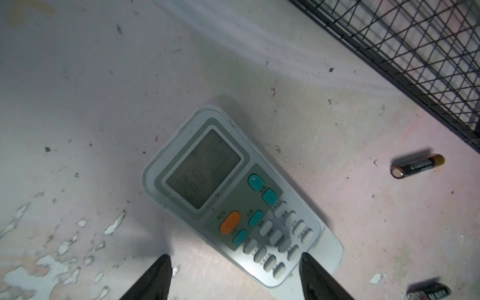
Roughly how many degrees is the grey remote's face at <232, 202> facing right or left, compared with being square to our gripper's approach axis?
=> right by 15 degrees
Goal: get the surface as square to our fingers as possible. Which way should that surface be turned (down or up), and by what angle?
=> turn it down by 19 degrees
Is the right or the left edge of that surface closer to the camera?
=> left
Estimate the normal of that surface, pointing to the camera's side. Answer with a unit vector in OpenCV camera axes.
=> [0.30, 0.06, -0.95]
